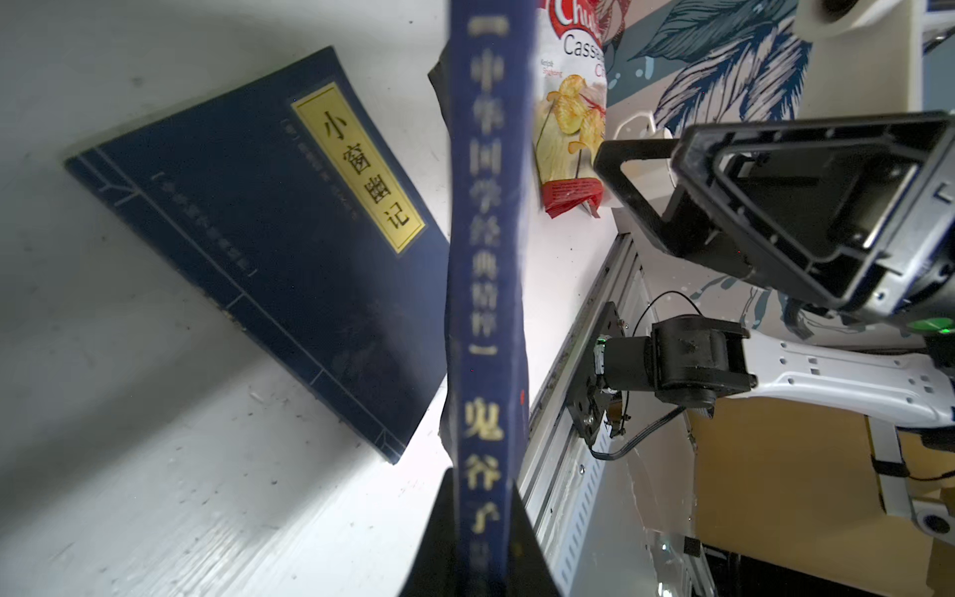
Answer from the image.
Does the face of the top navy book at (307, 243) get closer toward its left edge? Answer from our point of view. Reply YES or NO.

YES

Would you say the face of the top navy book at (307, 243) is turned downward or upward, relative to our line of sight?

Up.

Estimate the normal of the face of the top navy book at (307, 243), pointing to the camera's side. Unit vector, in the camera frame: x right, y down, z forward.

[0.74, -0.09, -0.67]

